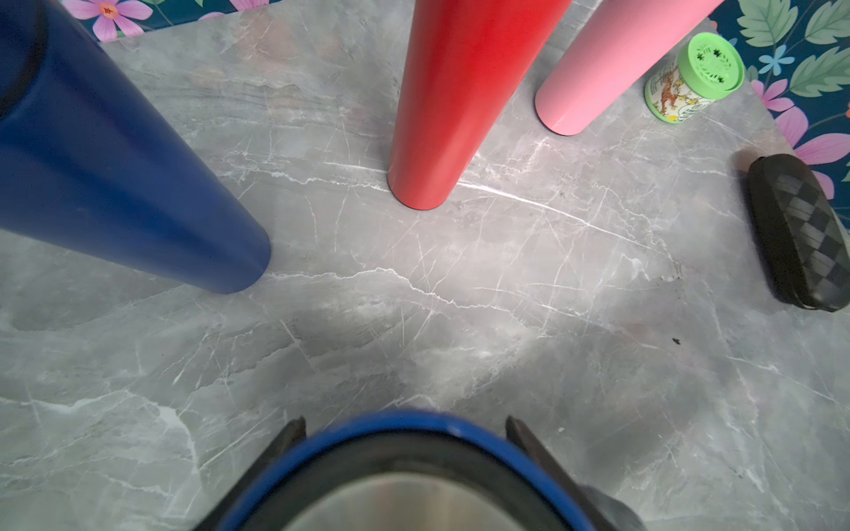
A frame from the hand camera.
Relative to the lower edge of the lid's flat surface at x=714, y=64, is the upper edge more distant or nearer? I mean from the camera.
more distant
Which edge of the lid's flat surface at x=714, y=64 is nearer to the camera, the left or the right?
left
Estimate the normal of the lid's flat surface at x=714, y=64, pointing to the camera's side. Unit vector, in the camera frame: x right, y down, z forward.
x=0.15, y=-0.15, z=-0.98
